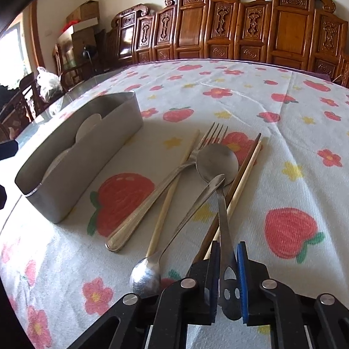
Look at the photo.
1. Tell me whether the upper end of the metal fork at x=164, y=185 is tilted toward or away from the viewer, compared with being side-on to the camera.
Away
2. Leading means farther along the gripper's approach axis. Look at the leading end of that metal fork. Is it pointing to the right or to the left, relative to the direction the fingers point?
Right
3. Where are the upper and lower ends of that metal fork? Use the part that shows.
x=225, y=124 and x=109, y=251
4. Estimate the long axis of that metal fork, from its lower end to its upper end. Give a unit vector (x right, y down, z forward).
(0.61, -0.64, 0.47)
